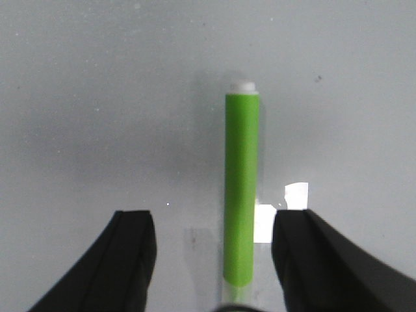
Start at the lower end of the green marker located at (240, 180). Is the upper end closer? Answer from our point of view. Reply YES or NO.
YES
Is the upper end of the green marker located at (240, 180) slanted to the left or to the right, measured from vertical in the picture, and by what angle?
Right by 2°
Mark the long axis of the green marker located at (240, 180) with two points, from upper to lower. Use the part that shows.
(243, 81) and (236, 287)
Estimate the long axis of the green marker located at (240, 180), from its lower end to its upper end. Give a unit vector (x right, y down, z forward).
(0.01, -0.98, -0.19)
